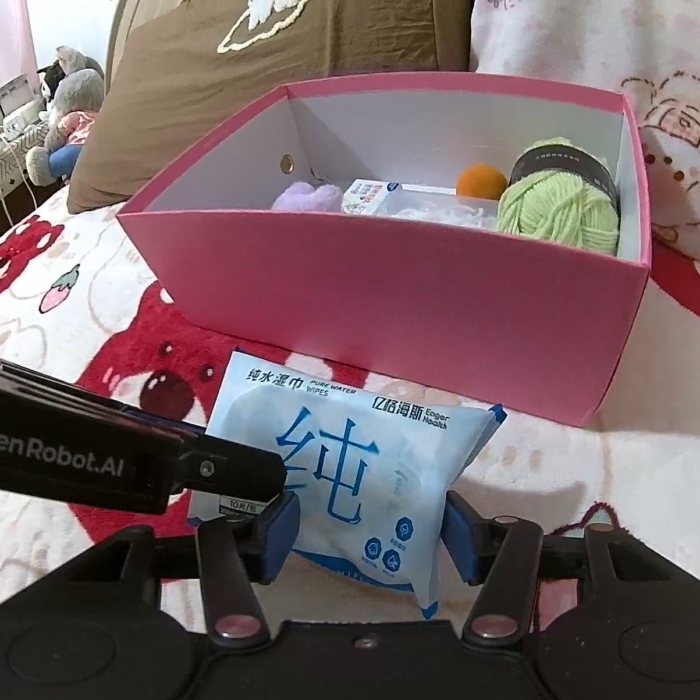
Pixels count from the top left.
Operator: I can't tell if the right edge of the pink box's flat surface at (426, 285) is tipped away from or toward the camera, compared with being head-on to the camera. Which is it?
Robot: toward
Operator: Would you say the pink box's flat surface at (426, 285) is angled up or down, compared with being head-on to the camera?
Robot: down
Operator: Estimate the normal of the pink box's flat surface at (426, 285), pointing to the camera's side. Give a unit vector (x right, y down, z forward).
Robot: (-0.43, 0.75, -0.50)
